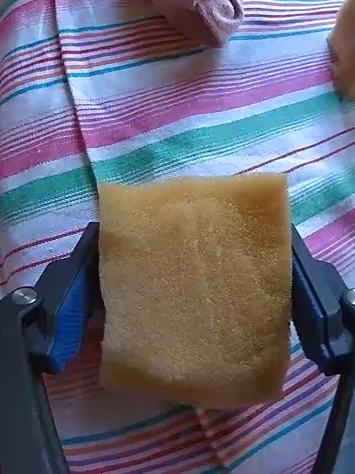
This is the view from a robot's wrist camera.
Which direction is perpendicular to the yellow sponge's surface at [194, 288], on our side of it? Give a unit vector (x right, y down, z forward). [-0.03, -0.23, -0.97]
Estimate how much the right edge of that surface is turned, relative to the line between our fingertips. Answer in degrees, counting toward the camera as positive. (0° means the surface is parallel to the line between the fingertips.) 1
